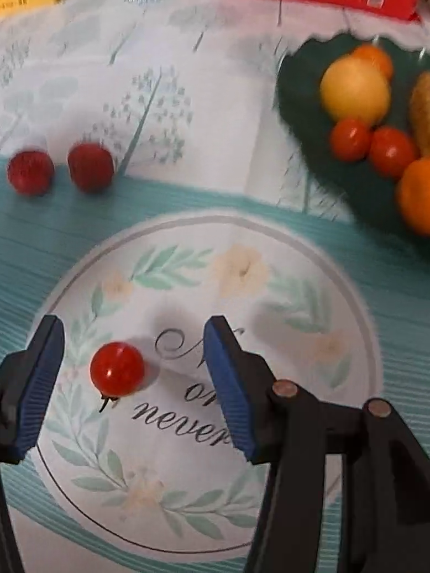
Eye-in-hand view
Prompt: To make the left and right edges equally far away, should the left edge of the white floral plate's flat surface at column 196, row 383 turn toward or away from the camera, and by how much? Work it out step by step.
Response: Normal (right, down, forward): (-0.01, -0.32, -0.95)
Result: Turn it toward the camera by 3°.

